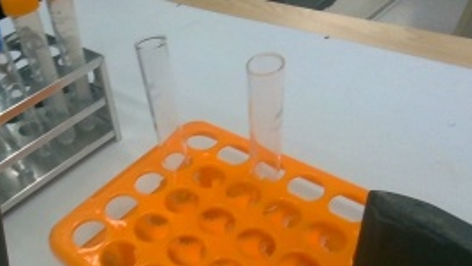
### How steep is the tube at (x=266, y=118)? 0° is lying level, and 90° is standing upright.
80 degrees

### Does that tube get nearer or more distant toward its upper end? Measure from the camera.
nearer

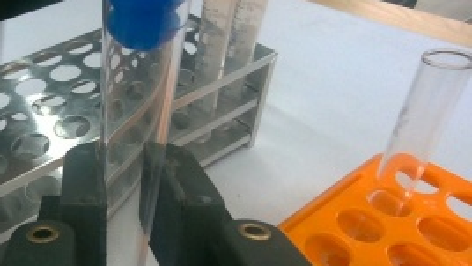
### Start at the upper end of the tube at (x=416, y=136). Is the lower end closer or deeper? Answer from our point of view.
deeper

